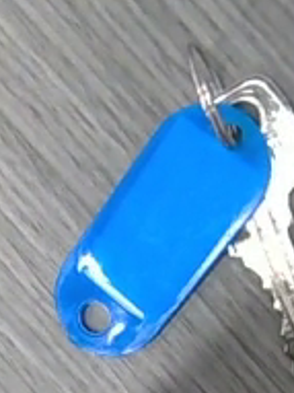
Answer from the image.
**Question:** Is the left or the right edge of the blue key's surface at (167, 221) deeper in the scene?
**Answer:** Left.

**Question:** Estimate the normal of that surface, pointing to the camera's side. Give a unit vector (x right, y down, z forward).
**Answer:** [-0.26, -0.02, -0.97]

